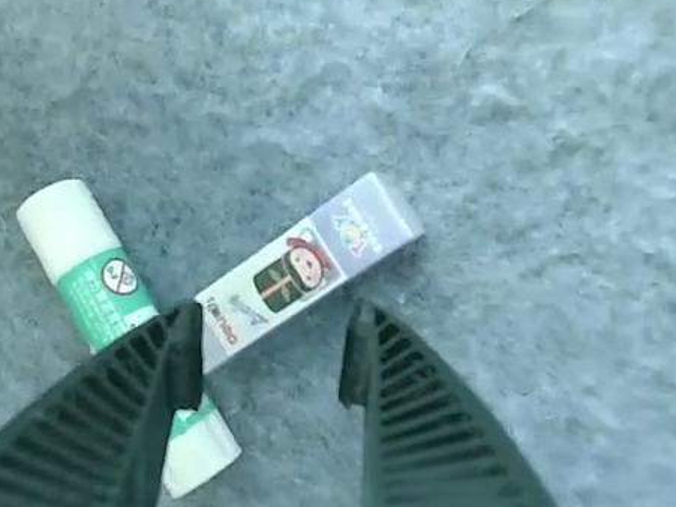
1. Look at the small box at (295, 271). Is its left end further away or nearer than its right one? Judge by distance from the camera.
further away
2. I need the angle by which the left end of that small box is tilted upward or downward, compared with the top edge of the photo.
down by 35 deg
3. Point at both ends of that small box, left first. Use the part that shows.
(189, 346) and (402, 196)
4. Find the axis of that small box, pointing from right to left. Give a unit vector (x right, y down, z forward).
[-0.78, 0.55, 0.28]
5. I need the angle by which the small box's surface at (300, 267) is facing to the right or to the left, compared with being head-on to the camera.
left by 21 deg
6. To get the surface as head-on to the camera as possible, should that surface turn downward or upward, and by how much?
turn it up by 5 deg
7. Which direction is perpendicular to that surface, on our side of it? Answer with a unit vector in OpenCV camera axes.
[-0.30, 0.06, -0.95]
